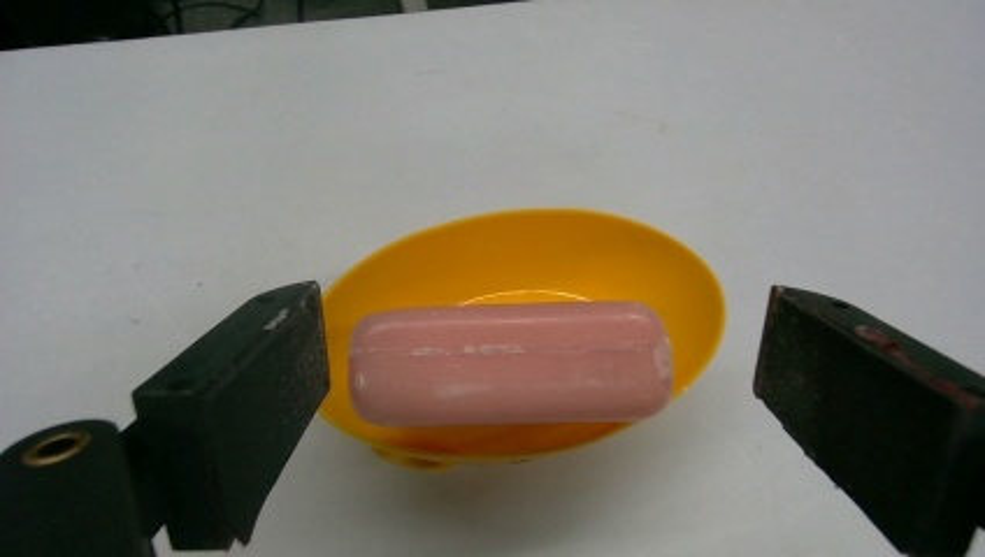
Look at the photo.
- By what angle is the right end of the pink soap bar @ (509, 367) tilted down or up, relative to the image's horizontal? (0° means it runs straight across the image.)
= Up by 3 deg.
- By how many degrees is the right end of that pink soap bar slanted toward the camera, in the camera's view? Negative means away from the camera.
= -3
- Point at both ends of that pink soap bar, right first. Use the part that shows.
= (671, 359) and (349, 374)
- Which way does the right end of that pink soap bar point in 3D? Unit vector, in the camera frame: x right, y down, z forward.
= x=1.00, y=-0.04, z=0.02
